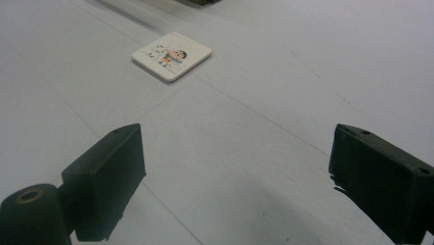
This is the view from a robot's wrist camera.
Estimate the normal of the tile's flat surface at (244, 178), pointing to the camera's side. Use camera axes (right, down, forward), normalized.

(0.00, -0.59, -0.80)

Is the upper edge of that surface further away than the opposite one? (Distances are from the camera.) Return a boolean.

True

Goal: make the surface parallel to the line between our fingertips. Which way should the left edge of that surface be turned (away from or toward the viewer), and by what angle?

Turn it 1° toward the viewer

